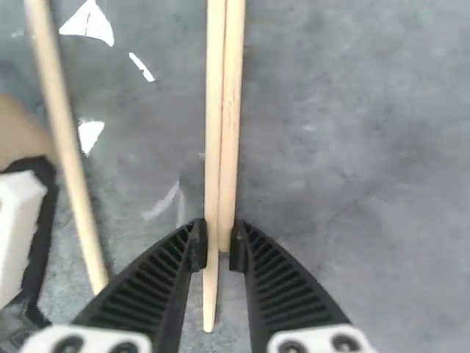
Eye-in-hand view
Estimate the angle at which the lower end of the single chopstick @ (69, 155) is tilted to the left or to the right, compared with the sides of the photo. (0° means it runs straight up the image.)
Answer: 12 degrees to the right
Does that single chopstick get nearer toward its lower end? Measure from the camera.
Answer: nope
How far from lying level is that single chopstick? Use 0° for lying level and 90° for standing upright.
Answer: 1 degree
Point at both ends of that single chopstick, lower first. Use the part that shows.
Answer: (100, 293) and (36, 0)
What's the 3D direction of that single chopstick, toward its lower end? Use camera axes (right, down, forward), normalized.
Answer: [0.08, 0.96, 0.27]
